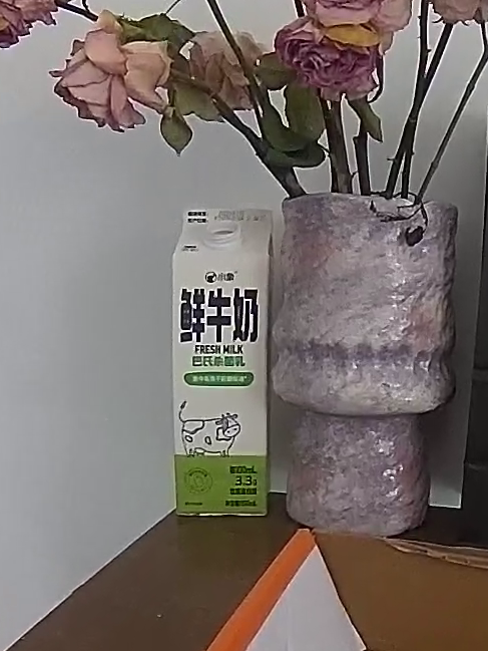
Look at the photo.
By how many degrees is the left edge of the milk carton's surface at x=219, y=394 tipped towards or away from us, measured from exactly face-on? Away by 8 degrees.
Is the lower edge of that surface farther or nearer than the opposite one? Farther.
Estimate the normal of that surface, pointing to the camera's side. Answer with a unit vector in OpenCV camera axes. (-0.10, 0.07, -0.99)
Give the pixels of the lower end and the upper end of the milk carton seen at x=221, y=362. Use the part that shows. x=223, y=516 and x=224, y=208
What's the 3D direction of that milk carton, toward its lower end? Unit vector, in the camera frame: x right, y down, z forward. (-0.01, 1.00, 0.07)
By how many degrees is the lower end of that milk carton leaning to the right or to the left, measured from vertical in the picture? 0 degrees.
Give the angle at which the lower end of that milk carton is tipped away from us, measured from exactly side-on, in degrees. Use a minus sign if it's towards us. 7
